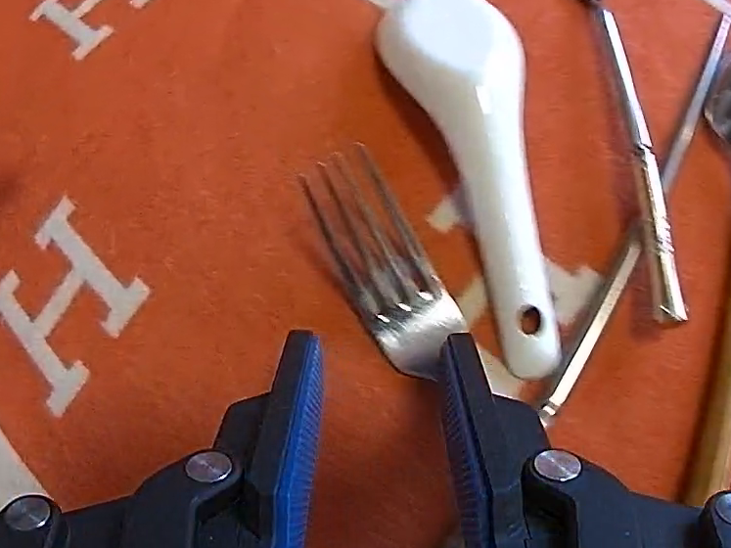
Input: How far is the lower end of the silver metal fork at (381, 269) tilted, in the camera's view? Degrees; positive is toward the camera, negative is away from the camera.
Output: 21
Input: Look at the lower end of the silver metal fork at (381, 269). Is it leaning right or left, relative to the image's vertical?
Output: right
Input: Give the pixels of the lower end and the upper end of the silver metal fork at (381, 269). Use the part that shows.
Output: (442, 376) and (320, 162)
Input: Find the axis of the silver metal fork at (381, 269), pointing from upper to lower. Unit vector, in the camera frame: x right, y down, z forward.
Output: [0.46, 0.82, -0.34]
